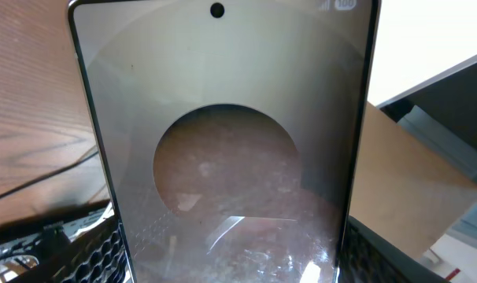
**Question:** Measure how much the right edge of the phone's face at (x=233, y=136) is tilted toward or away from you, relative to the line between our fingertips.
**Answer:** 0 degrees

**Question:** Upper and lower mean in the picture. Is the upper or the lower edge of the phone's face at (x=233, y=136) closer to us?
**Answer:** The upper edge

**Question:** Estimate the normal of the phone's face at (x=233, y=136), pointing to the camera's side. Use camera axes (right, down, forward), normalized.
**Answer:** (0.03, 0.38, -0.92)

